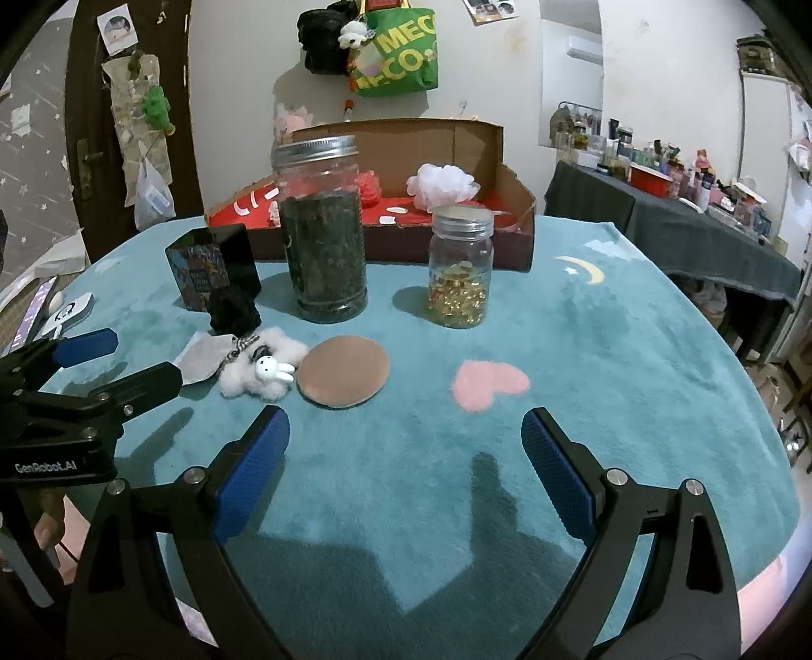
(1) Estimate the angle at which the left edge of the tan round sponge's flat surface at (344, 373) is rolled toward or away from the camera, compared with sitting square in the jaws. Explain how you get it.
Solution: Normal (right, down, forward): (-0.01, -0.73, -0.69)
Line between the fingertips: (1.00, 0.00, 0.01)
Result: 1° away
